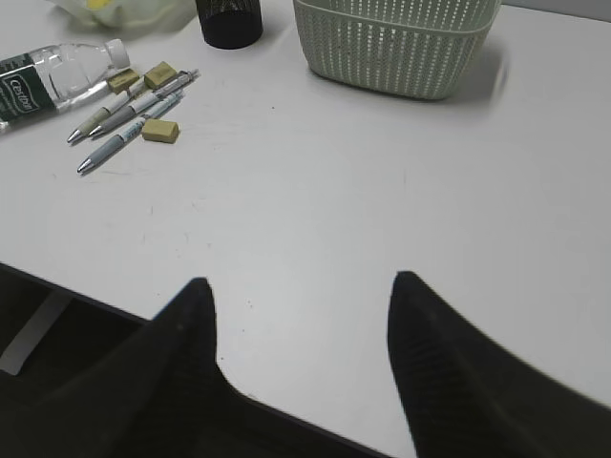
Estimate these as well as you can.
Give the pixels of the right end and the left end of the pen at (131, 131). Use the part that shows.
(181, 90) and (78, 173)

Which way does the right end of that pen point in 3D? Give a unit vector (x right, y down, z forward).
(0.53, -0.69, 0.48)

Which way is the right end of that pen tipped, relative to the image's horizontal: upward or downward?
up

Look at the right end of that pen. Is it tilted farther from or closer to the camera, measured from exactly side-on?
farther

